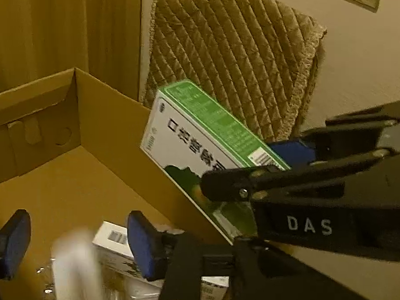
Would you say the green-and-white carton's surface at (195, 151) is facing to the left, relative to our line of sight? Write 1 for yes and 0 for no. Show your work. Normal (right, down, forward): x=-0.61, y=0.31, z=-0.73
Result: 1
